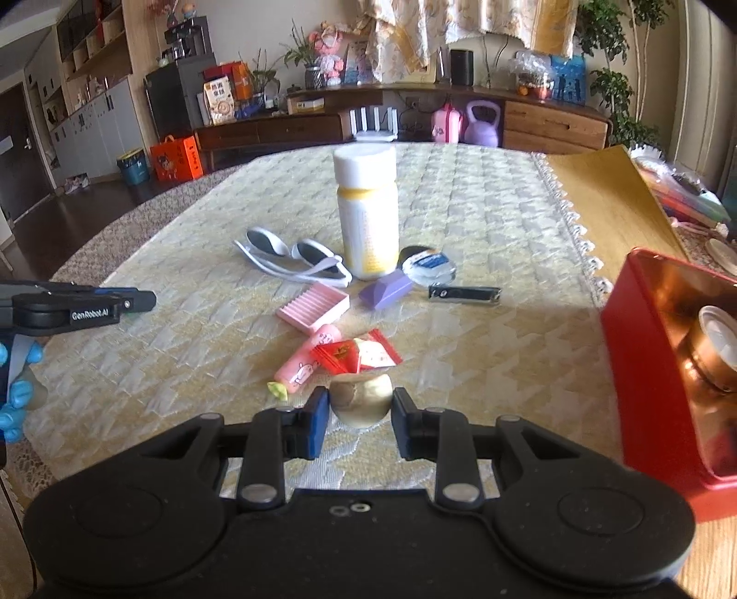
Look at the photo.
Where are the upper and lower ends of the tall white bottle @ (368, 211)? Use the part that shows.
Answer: (363, 143) and (373, 280)
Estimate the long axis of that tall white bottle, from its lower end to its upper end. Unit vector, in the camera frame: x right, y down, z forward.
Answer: (-0.06, -0.76, -0.65)
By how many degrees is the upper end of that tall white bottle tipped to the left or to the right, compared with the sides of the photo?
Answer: 4° to the left
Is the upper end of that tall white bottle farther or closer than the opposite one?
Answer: closer
